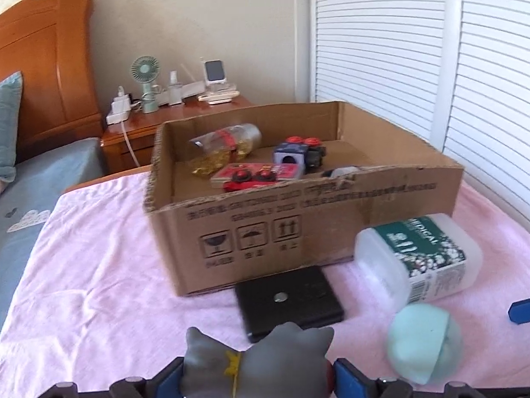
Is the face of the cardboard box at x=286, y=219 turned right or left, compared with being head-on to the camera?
Right
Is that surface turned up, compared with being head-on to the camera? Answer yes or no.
No
